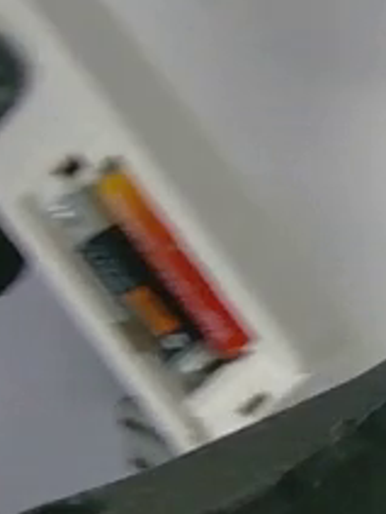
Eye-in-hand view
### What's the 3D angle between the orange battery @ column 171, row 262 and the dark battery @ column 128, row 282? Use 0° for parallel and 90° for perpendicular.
2 degrees

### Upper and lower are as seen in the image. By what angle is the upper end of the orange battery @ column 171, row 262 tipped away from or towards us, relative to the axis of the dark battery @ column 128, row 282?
2 degrees towards

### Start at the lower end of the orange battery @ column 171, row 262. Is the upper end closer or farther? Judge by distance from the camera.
farther

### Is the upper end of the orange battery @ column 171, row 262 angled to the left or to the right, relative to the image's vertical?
left

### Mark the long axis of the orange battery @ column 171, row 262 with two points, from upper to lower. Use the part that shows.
column 98, row 166 and column 240, row 354

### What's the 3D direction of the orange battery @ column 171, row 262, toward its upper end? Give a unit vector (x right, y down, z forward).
x=-0.54, y=-0.80, z=0.26

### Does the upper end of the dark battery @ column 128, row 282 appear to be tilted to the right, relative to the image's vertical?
no

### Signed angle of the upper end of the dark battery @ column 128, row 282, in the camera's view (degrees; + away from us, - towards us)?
17

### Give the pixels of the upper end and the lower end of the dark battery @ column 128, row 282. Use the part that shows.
column 48, row 181 and column 203, row 378

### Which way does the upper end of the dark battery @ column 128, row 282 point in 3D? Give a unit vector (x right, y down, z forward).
x=-0.54, y=-0.79, z=0.28

